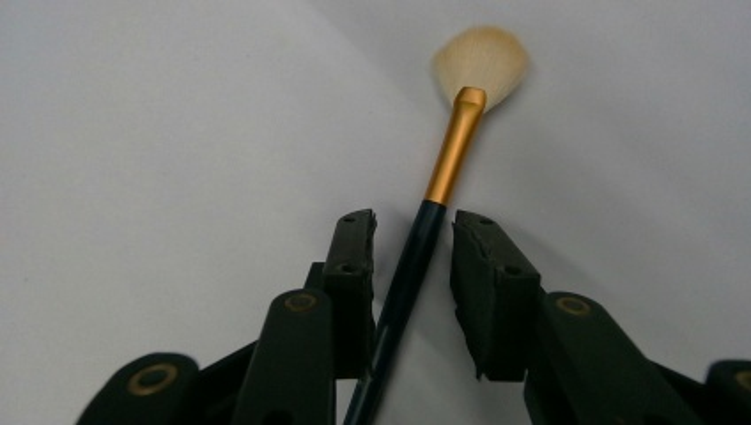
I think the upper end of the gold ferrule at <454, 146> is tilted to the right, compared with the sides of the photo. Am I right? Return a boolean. True
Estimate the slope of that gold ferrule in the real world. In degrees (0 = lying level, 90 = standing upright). 2 degrees
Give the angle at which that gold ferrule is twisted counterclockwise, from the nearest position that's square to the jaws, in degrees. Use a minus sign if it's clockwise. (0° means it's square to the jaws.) -21
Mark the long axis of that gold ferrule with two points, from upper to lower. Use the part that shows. <475, 87> and <434, 202>
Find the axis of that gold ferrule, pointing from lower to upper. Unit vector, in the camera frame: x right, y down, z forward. x=0.34, y=-0.94, z=0.06
